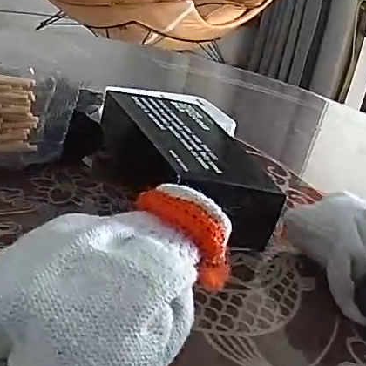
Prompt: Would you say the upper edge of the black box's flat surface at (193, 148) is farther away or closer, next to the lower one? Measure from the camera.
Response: Farther away

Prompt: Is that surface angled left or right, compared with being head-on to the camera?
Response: Right

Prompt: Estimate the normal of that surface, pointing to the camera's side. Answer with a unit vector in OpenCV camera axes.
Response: x=0.31, y=-0.86, z=-0.40

